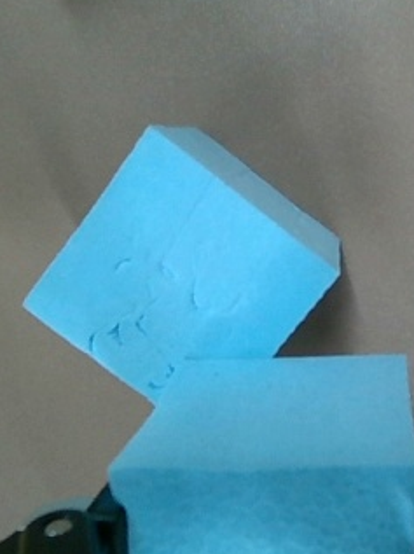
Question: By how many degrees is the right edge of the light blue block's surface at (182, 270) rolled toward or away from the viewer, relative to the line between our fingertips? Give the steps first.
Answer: Normal (right, down, forward): (-0.20, 0.17, -0.96)
Line between the fingertips: (0.98, -0.01, -0.18)
Result: 2° toward the viewer

